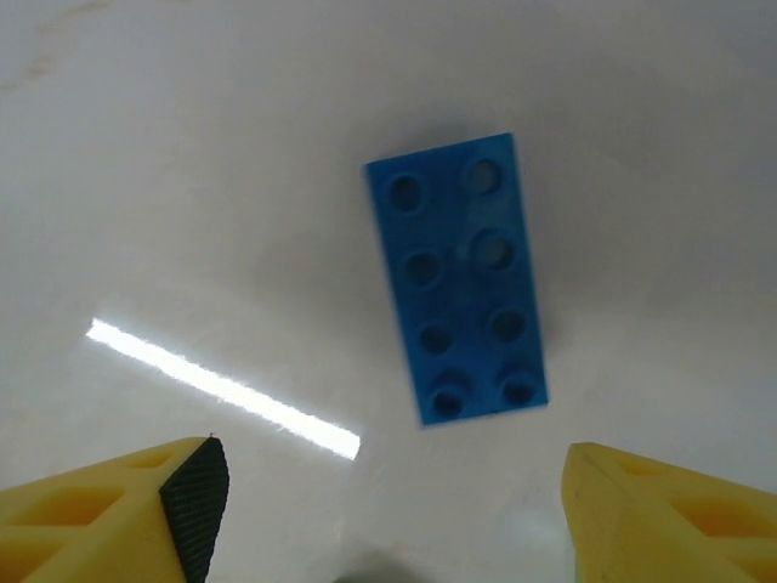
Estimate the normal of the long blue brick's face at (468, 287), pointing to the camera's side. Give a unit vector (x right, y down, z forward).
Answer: x=-0.08, y=0.27, z=-0.96
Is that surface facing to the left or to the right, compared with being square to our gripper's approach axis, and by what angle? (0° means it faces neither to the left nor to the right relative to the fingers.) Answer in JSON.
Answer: {"direction": "left", "degrees": 4}
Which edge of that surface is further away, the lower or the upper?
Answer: Lower
